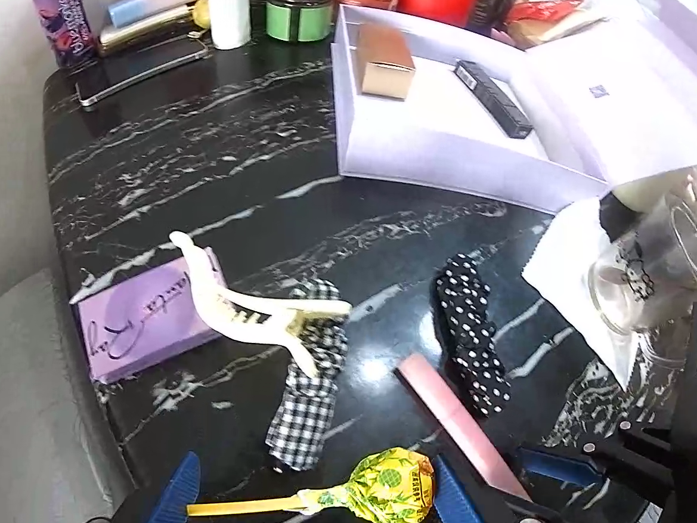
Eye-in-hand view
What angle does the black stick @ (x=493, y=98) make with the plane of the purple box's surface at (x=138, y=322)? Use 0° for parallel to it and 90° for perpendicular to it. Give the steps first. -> Ends: upper (x=458, y=60); lower (x=524, y=138)
Axis, lower to upper (right, down, forward): (-0.30, -0.86, 0.41)
Other normal: (0.17, -0.47, -0.86)
Result: 0 degrees
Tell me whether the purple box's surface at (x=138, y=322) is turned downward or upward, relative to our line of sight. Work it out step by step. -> Normal (right, down, forward): (0.17, -0.47, -0.86)
Result: Up
